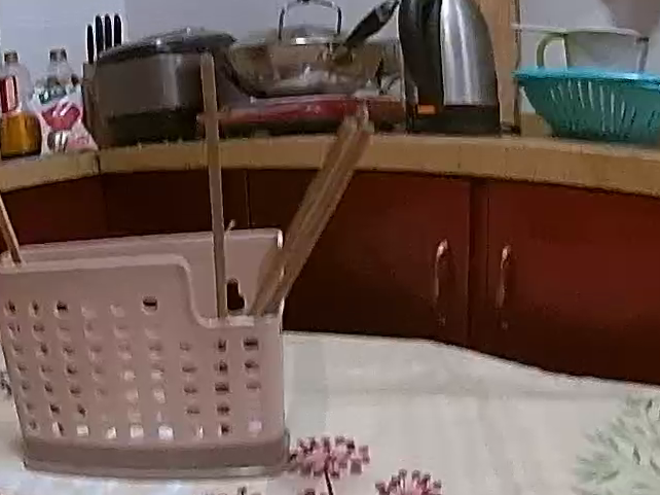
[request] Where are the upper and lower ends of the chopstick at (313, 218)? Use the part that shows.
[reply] (365, 117) and (260, 318)
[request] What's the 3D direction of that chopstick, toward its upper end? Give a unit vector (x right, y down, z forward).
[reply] (0.42, -0.75, -0.51)
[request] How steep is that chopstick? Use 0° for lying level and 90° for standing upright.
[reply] 55°.
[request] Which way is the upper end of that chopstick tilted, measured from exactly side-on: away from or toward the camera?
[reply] Toward.
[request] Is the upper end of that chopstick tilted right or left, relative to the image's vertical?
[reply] Right.
